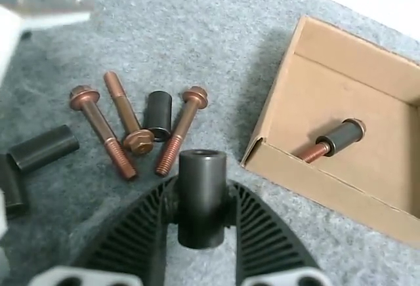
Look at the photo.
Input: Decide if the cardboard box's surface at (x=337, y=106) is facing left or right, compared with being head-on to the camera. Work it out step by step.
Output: Normal (right, down, forward): x=0.20, y=-0.51, z=-0.84
Result: right
